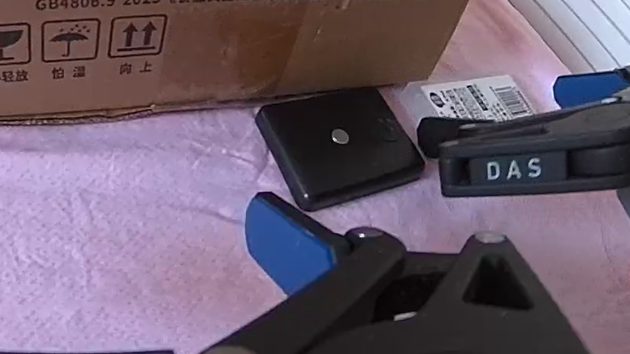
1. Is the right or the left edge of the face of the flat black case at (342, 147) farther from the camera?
the right edge
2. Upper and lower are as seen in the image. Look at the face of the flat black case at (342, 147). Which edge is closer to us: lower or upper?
the lower edge
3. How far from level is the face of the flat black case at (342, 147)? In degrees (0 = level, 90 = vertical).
2°
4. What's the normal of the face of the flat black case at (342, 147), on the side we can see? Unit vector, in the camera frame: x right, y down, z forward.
(0.34, -0.55, -0.76)
